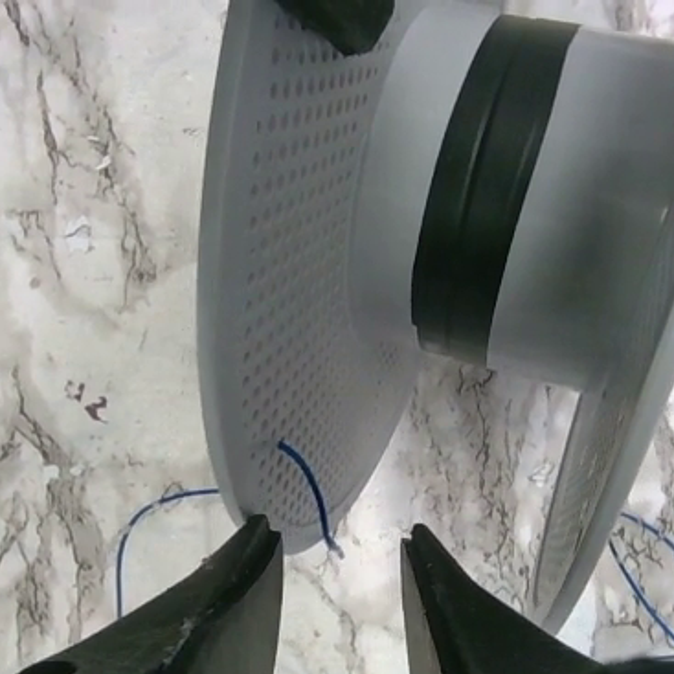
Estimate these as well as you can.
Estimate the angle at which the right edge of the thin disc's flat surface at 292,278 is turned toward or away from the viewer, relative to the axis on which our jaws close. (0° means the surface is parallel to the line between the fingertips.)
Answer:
67° away
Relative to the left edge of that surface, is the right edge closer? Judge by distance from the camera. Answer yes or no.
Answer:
no
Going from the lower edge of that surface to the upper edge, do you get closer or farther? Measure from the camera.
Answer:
closer
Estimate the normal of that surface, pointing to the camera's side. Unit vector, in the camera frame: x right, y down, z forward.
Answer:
(0.91, 0.24, -0.35)
